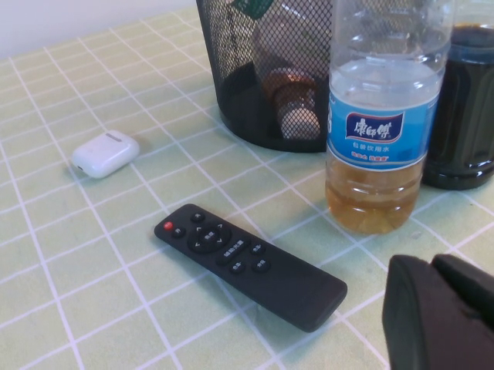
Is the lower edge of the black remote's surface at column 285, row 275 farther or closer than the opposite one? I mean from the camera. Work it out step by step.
Normal (right, down, forward): (-0.17, -0.75, -0.64)
Result: Closer
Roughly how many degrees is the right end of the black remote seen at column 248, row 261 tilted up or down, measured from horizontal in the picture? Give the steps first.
Ends: right column 334, row 316; left column 166, row 209
Result: 32° down
